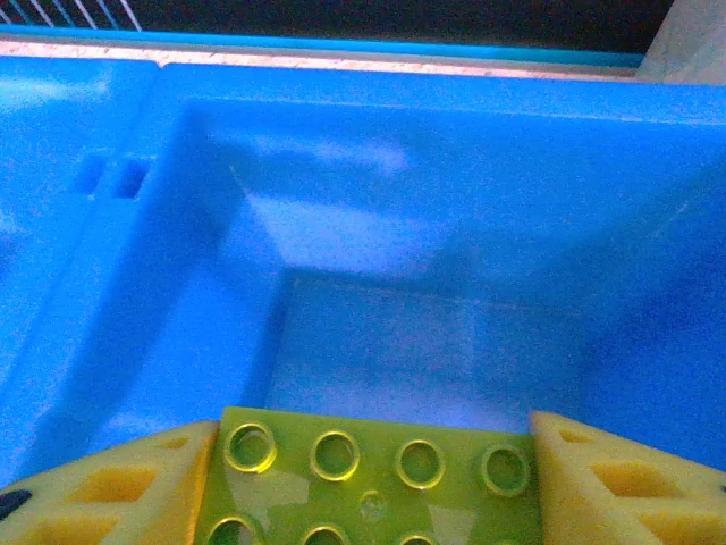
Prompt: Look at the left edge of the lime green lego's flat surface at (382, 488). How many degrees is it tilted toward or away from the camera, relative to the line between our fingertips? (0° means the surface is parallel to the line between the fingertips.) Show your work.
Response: Normal (right, down, forward): (0.02, -0.49, -0.87)
Line between the fingertips: (1.00, -0.01, -0.01)
Result: 2 degrees toward

